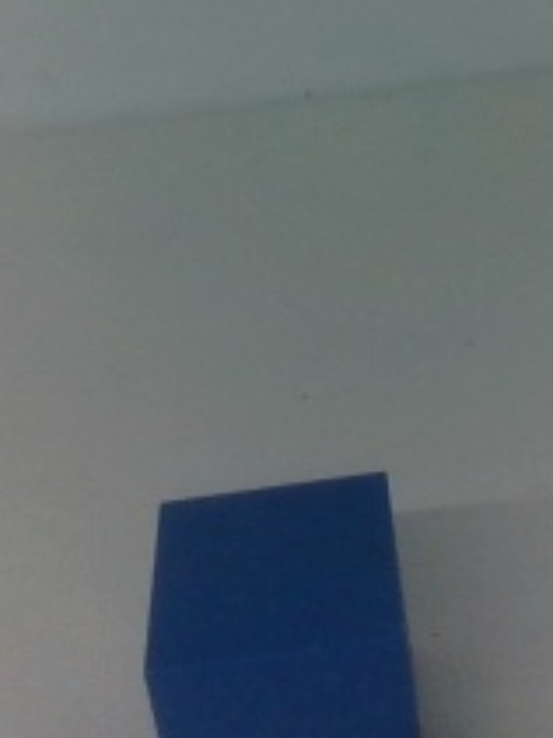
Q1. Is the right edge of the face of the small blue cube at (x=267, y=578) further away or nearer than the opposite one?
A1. nearer

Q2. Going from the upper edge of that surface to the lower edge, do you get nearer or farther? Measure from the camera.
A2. nearer

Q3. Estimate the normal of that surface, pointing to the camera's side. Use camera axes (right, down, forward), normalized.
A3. (-0.15, -0.80, -0.58)

